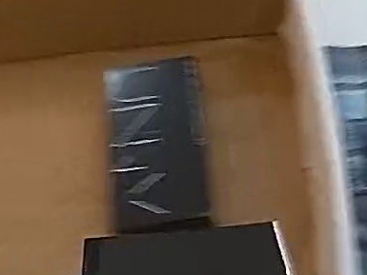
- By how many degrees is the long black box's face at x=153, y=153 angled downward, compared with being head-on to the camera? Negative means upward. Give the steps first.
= Normal (right, down, forward): (-0.17, -0.52, -0.84)
Result: -30
